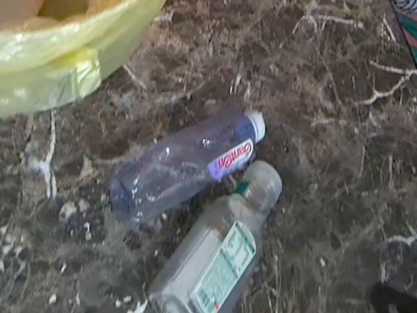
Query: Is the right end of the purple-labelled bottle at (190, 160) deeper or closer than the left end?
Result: Deeper
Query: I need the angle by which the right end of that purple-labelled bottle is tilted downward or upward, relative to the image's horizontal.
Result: Upward by 31 degrees
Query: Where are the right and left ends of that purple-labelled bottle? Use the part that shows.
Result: (262, 117) and (112, 207)
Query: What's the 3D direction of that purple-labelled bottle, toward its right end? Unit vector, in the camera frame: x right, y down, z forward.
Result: [0.77, -0.39, 0.51]
